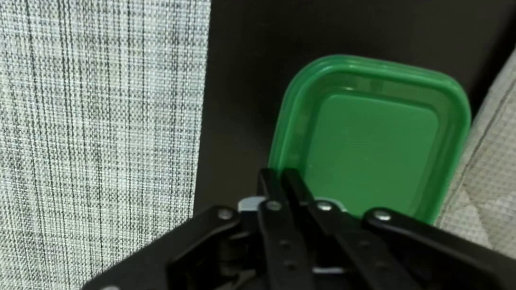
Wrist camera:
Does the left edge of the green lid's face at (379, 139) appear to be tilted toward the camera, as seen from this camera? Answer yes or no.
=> Yes
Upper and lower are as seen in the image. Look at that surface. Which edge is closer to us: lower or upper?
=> Upper
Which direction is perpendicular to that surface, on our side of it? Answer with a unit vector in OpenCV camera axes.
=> x=0.14, y=0.32, z=-0.94
